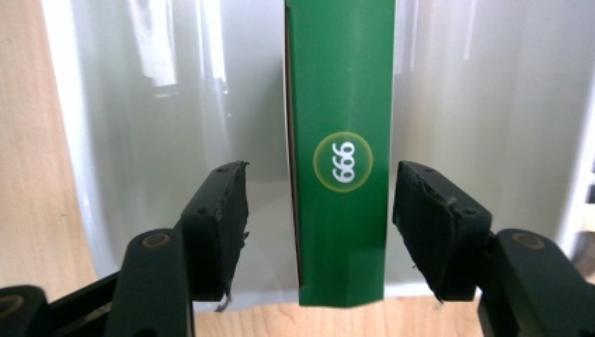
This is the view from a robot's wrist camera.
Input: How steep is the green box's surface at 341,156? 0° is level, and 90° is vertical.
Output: 4°
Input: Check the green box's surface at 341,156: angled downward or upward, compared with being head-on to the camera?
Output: down
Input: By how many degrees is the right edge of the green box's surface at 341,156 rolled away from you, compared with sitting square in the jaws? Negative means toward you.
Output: -1
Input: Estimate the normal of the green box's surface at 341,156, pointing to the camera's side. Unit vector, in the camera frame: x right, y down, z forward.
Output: x=0.00, y=0.20, z=-0.98
